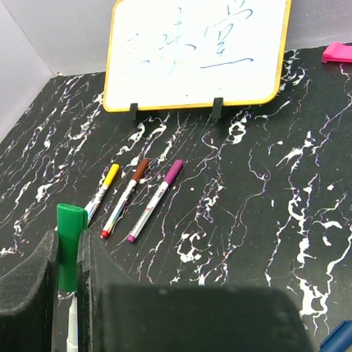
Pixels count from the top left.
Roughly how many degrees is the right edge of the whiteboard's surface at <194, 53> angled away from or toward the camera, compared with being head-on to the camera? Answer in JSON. {"direction": "toward", "degrees": 25}
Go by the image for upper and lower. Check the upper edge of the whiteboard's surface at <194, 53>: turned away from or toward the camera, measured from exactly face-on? Away.
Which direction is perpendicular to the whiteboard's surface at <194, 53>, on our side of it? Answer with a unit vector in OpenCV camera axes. [-0.41, -0.11, -0.90]
